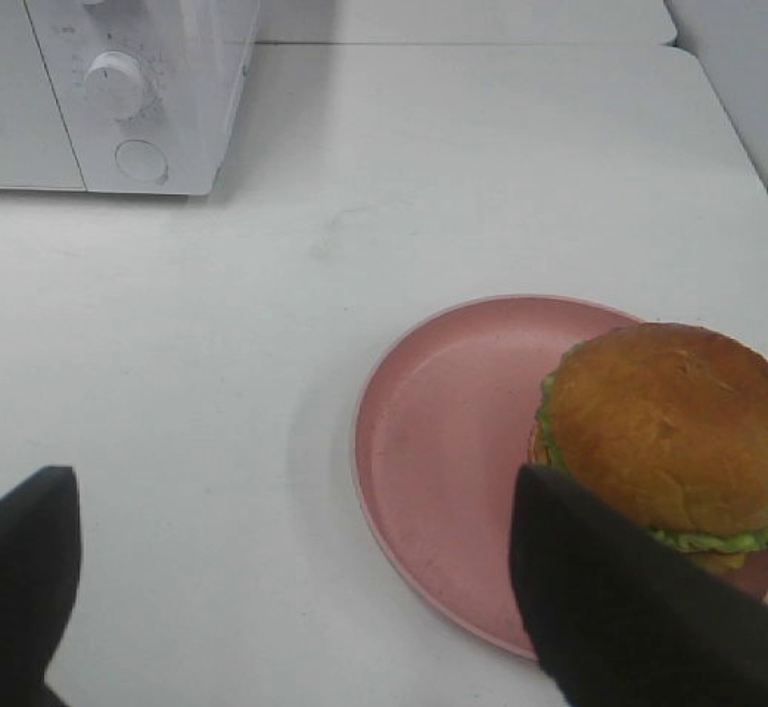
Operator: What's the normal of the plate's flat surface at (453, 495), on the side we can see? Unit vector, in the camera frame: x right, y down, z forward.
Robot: x=0.06, y=-0.60, z=-0.80
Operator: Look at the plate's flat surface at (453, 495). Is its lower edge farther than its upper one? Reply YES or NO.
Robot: NO
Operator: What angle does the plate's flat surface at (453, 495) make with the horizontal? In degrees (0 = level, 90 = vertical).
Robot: 2°.
